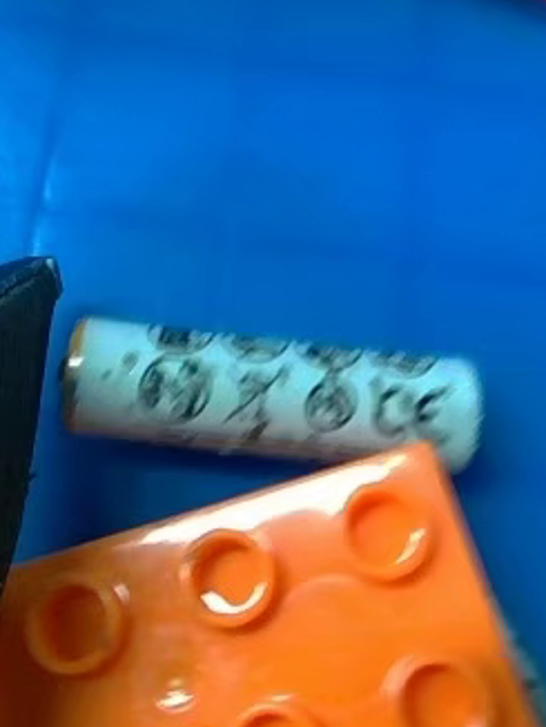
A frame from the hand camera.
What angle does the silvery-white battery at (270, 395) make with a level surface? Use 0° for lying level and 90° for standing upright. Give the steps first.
Ends: right (482, 413); left (64, 376)
Axis, left to right (right, down, forward): [0.99, 0.08, 0.10]
Up: [0.15, -0.20, -0.97]
Result: 2 degrees
